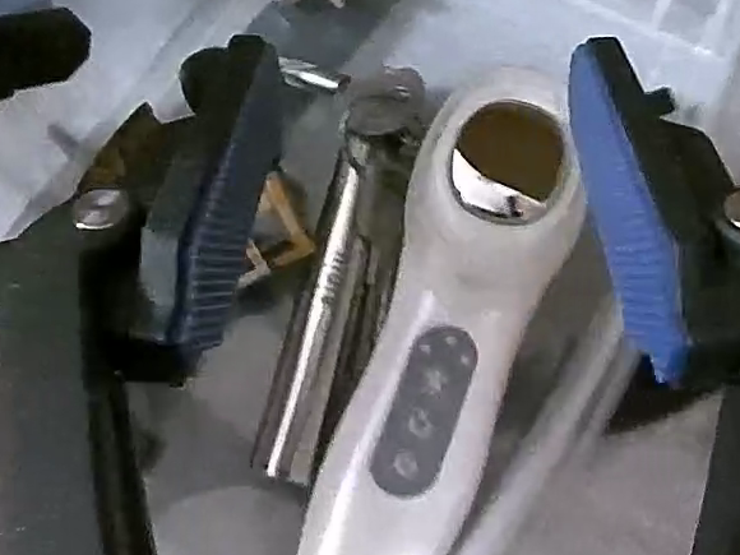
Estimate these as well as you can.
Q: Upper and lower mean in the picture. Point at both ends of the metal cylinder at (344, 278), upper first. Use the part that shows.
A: (403, 69) and (284, 483)
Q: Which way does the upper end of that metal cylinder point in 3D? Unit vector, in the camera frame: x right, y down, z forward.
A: [0.25, -0.95, 0.18]
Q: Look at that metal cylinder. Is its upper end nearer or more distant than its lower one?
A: more distant
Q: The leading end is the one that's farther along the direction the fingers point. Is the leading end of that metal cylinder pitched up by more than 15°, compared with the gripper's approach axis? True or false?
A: true
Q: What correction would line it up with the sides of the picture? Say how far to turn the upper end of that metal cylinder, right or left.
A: turn it left by 16°
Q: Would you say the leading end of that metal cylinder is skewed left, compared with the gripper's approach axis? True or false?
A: false
